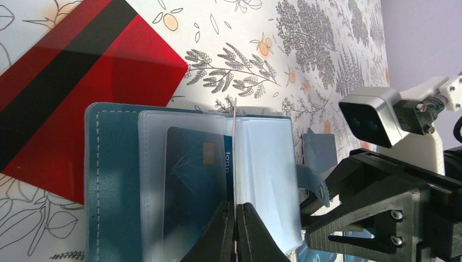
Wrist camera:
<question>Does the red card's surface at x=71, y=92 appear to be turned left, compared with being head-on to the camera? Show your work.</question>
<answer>Normal (right, down, forward): x=0.72, y=-0.09, z=-0.68
Result: no</answer>
